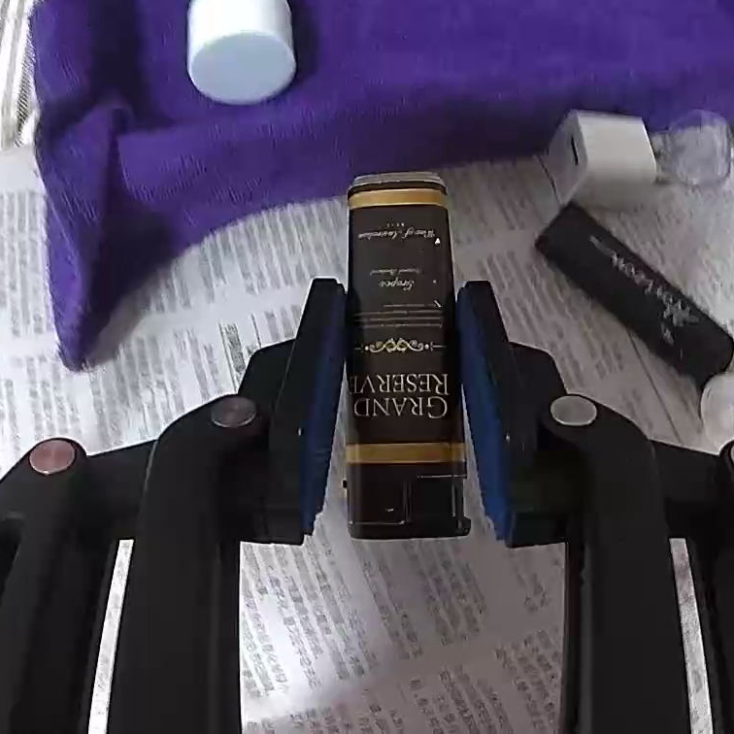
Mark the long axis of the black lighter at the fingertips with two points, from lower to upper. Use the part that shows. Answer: <408, 539> and <399, 172>
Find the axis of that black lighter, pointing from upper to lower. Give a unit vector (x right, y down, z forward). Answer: (0.00, 0.98, -0.19)
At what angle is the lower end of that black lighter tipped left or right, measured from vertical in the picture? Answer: right by 2 deg
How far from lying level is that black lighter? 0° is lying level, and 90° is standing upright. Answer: 3 deg
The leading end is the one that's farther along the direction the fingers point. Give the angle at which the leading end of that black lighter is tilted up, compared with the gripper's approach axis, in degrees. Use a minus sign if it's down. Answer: 43
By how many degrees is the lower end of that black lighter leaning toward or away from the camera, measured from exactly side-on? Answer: toward by 13 deg
